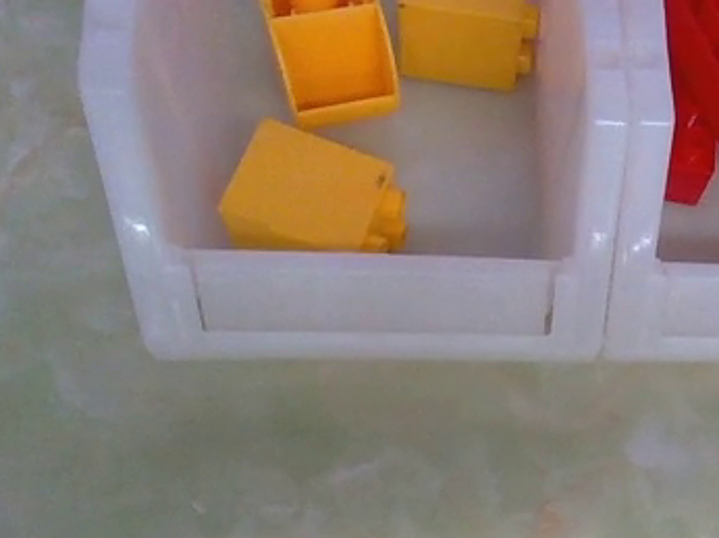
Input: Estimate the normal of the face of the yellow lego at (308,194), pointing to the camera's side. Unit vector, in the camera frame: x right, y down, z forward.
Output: x=-0.07, y=-0.46, z=-0.88
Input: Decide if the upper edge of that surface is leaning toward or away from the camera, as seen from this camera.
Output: away
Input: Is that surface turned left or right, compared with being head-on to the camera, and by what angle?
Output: 8° left
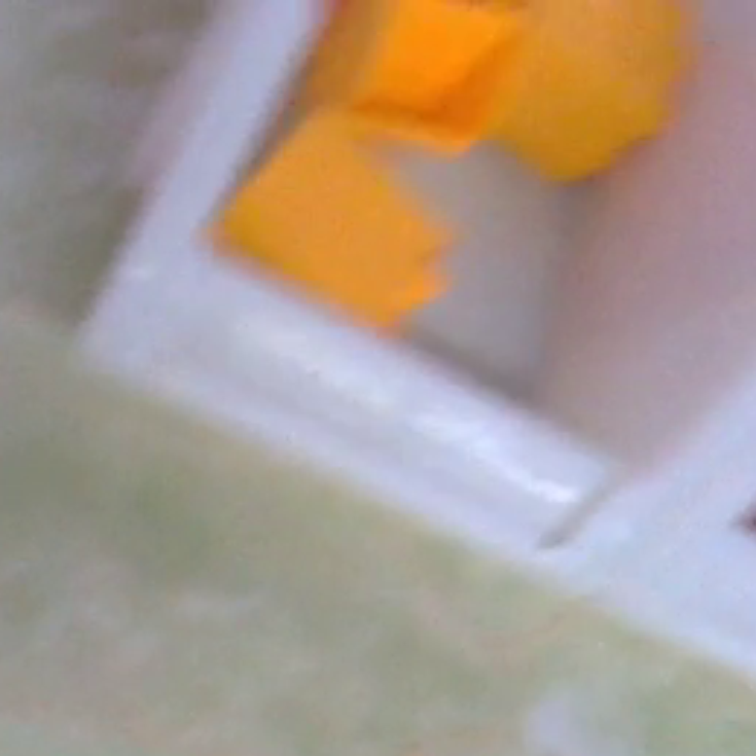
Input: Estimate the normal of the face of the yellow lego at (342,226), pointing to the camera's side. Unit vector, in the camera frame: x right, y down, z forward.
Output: x=0.51, y=-0.31, z=-0.80
